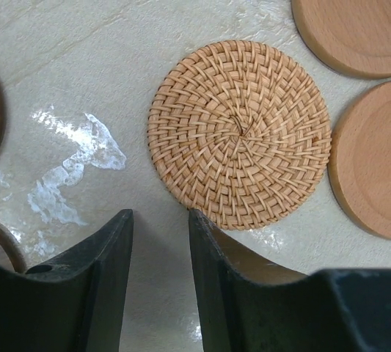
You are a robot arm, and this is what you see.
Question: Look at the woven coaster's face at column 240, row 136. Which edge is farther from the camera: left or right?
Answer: the right edge

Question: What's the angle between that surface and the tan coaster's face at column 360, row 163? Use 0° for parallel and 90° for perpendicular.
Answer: 4°

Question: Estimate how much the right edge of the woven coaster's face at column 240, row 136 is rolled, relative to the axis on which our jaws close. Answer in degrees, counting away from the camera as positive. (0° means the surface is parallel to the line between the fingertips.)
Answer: 2

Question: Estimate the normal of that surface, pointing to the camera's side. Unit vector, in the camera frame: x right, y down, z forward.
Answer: (0.15, -0.03, -0.99)

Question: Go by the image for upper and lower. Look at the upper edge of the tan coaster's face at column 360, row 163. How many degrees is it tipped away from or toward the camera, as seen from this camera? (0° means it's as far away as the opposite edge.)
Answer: 2° away from the camera

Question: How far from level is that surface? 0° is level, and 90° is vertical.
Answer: 2°

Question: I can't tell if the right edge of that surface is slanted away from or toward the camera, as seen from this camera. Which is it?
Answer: away from the camera

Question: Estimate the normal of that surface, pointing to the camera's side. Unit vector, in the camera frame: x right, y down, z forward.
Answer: (0.20, 0.00, -0.98)

